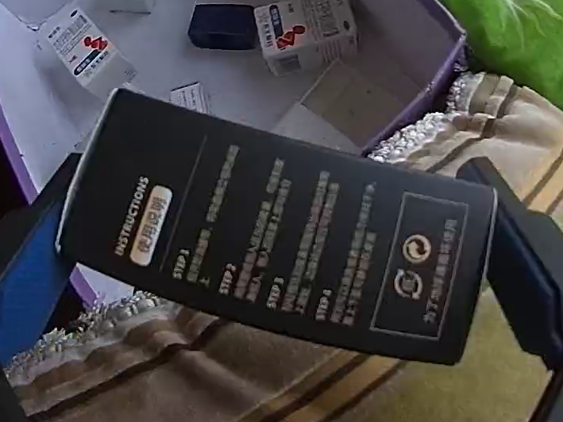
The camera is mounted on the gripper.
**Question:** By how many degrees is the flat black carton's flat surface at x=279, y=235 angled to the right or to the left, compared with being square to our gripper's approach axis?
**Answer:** left by 2°

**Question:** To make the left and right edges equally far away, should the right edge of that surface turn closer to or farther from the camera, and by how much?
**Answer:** turn it farther from the camera by 1°

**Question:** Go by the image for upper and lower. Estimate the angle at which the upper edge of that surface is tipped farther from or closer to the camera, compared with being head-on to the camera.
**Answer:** farther by 3°

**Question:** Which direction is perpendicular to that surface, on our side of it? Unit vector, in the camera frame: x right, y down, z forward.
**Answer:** (-0.01, -0.10, -1.00)

